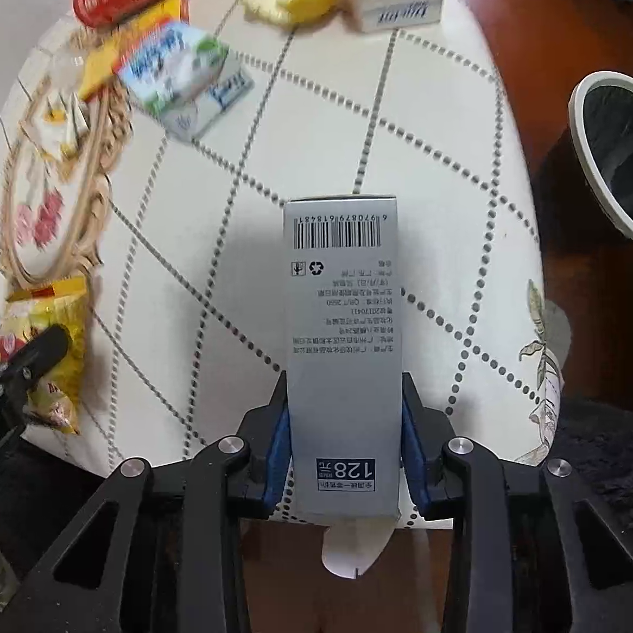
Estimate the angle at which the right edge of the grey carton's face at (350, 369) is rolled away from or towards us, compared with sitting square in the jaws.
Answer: Towards us by 4°
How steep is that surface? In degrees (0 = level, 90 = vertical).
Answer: 6°
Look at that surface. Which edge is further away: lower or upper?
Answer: The lower edge
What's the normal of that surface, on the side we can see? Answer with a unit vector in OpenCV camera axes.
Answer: x=-0.16, y=0.08, z=-0.98
